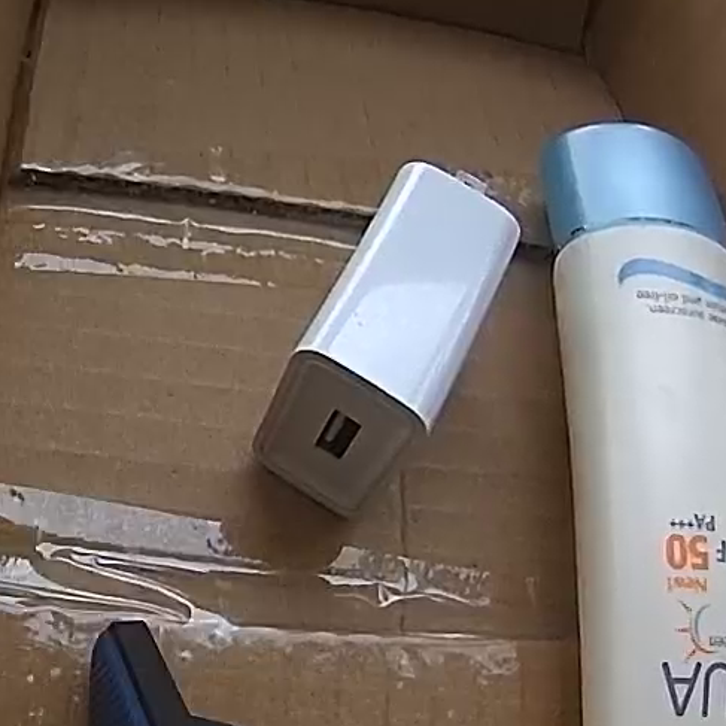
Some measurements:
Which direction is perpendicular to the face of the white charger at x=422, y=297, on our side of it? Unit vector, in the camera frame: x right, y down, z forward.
[0.31, -0.53, -0.79]
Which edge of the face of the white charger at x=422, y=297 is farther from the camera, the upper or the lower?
Upper
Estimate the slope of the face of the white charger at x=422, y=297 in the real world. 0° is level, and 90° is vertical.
2°
